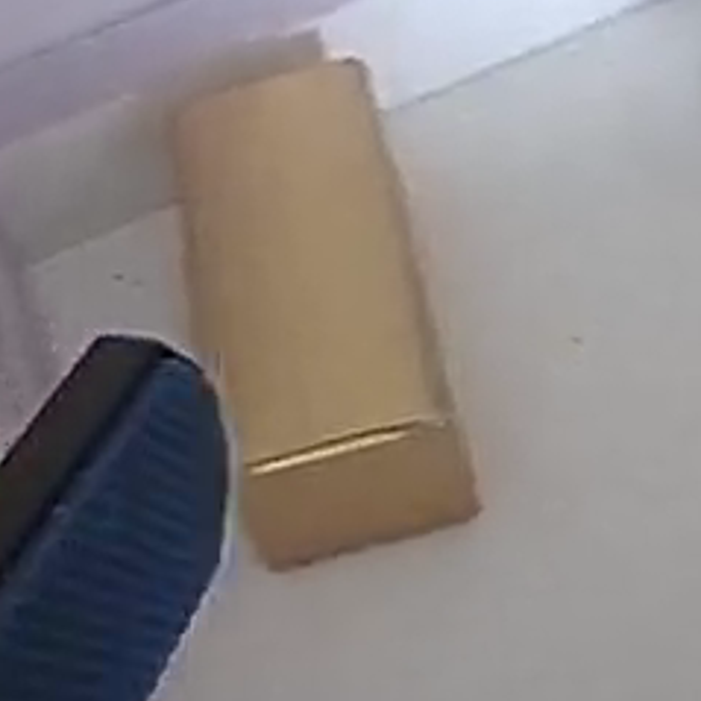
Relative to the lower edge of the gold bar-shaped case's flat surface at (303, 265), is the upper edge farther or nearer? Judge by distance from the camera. farther
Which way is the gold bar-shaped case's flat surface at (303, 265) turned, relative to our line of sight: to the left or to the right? left
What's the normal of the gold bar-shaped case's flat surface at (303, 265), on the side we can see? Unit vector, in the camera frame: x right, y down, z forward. [-0.22, -0.58, -0.78]
